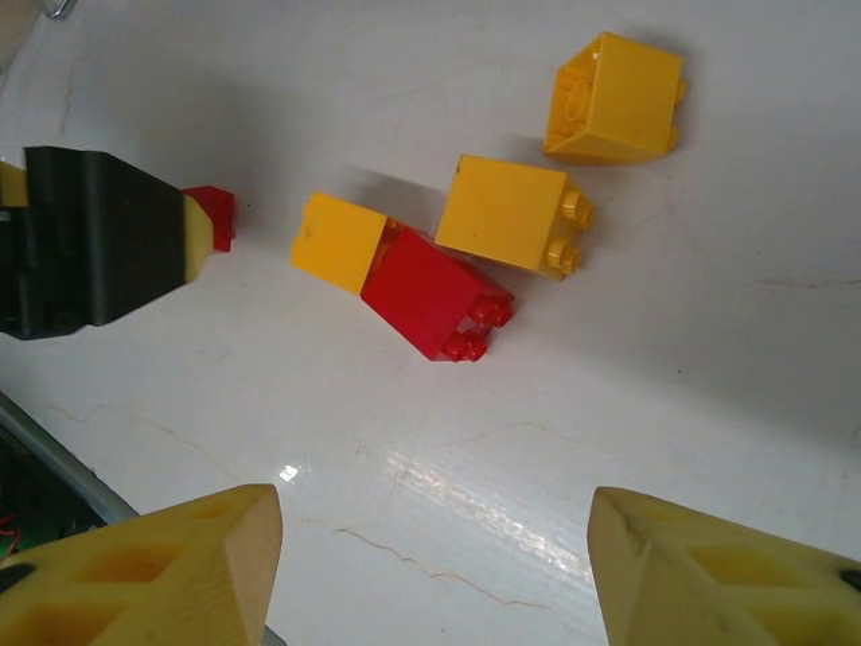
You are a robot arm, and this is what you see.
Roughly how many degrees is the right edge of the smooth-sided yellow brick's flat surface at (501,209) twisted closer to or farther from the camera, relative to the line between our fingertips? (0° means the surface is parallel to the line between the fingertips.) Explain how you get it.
Normal (right, down, forward): [-0.47, -0.05, -0.88]
Line between the fingertips: [1.00, 0.01, 0.00]
Result: closer by 28 degrees
